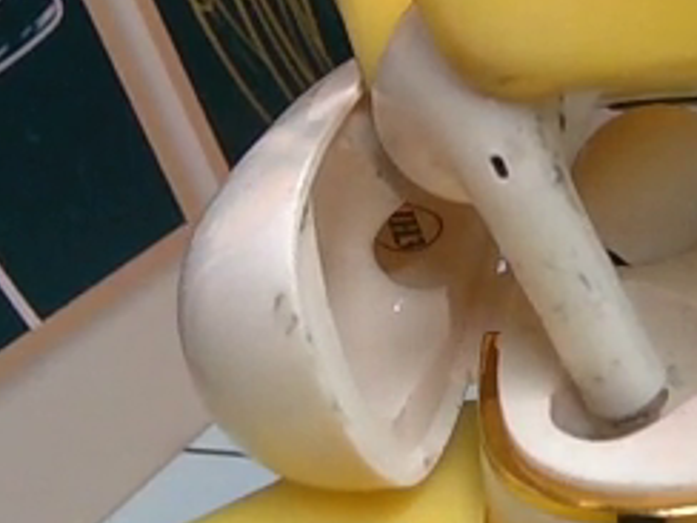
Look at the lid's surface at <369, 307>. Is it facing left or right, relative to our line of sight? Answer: right
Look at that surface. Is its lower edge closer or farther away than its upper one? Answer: closer
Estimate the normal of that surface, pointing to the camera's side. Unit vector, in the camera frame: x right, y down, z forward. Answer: x=0.77, y=-0.25, z=-0.59
